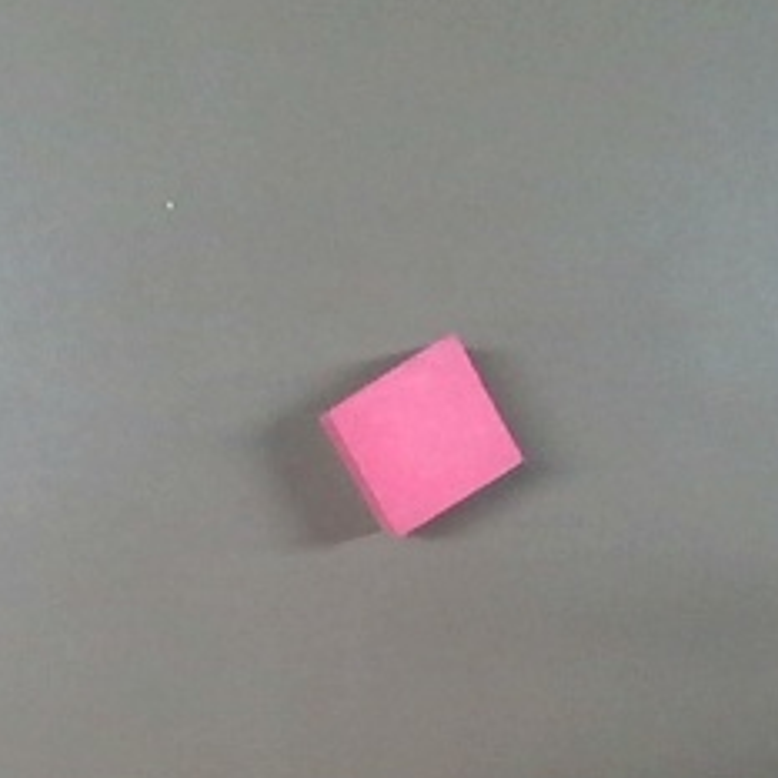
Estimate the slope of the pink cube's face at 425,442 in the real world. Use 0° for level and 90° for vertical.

4°

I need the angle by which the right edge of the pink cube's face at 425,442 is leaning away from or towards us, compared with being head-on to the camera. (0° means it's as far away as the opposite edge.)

Away by 3°

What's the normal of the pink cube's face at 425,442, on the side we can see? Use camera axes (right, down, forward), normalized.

[0.03, -0.02, -1.00]

